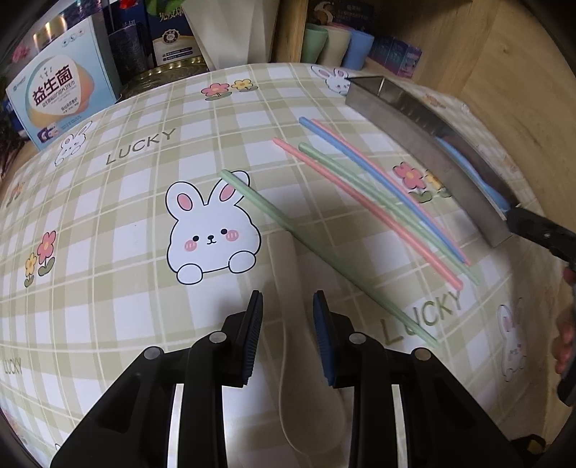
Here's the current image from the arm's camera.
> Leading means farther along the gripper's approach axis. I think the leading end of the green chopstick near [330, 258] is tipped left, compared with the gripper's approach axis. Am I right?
Yes
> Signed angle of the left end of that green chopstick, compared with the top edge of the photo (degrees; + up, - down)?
39
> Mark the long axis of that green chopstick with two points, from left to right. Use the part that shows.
[220, 171] and [436, 346]
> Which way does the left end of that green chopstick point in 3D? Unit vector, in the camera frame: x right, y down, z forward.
x=-0.75, y=-0.61, z=0.25
